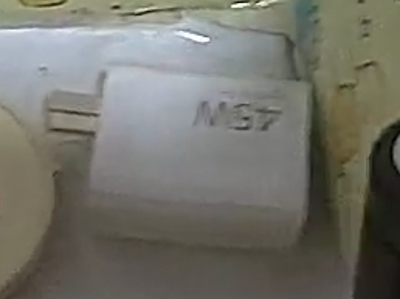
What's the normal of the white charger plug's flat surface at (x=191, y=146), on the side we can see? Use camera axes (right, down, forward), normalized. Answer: x=0.06, y=-0.38, z=-0.92
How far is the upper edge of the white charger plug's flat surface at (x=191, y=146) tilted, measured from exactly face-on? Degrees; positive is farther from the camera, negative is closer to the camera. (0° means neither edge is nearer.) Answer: 23
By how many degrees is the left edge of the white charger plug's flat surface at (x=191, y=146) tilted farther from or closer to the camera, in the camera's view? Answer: 3 deg closer
